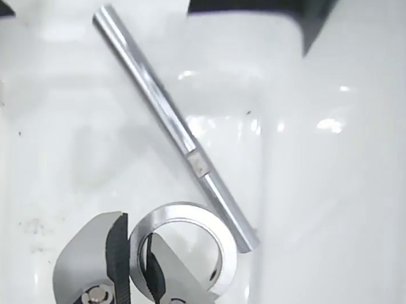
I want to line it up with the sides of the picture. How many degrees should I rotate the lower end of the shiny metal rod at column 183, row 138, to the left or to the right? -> Turn it to the left by 33 degrees
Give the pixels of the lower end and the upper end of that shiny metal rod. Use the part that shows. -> column 252, row 250 and column 98, row 10
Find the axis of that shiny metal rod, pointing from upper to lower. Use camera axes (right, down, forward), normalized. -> (0.55, 0.83, -0.04)
